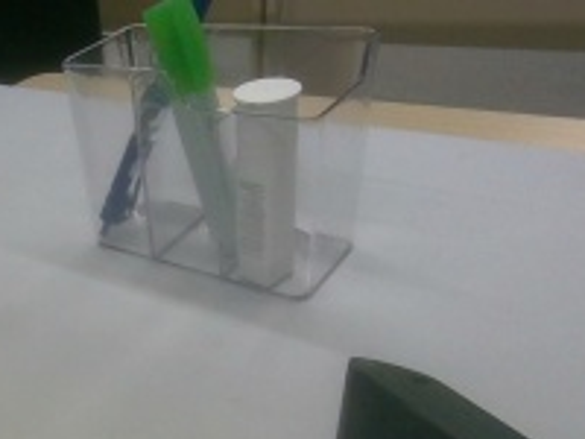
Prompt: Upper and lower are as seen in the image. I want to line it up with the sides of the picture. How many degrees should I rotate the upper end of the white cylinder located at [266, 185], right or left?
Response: 0 degrees

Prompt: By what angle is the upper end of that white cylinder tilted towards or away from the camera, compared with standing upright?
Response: 0 degrees

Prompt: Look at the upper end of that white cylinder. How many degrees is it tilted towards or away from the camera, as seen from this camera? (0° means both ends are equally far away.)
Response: 28 degrees towards the camera

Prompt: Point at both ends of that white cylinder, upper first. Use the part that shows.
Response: [266, 79] and [266, 285]

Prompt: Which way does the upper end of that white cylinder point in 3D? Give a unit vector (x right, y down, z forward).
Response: [0.00, -0.86, -0.50]

